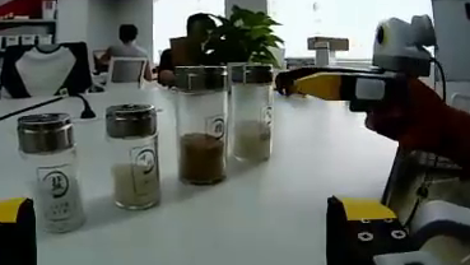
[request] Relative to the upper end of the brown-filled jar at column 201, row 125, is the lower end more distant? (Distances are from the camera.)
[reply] Yes.
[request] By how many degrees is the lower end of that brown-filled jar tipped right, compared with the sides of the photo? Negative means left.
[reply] -2
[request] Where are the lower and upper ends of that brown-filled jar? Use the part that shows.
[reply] column 199, row 184 and column 203, row 66
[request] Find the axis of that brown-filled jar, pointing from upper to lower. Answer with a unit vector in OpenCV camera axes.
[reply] [-0.05, 0.97, 0.25]
